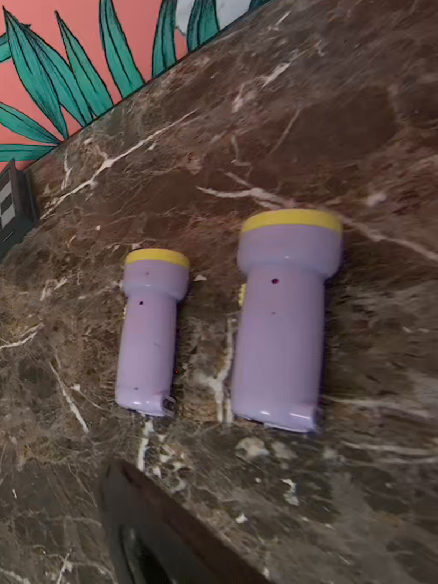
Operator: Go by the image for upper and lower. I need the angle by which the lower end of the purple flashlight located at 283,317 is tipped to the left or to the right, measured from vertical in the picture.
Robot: 4° left
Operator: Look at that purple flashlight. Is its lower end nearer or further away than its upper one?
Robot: Nearer
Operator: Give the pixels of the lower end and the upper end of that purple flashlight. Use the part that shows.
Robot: 276,427 and 291,208
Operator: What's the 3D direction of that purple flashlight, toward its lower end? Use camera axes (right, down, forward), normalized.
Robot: [-0.09, 0.96, -0.27]
